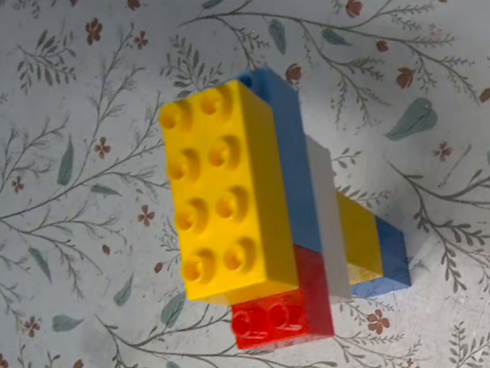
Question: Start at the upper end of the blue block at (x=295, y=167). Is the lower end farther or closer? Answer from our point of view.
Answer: closer

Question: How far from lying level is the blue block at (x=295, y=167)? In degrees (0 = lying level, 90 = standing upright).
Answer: 2 degrees

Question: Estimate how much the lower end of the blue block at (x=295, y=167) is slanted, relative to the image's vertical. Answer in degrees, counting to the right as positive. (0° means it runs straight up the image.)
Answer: 9

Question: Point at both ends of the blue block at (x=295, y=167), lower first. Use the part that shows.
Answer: (x=309, y=255) and (x=278, y=66)

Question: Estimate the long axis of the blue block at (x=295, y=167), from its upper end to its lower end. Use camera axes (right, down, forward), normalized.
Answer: (0.09, 0.92, -0.38)

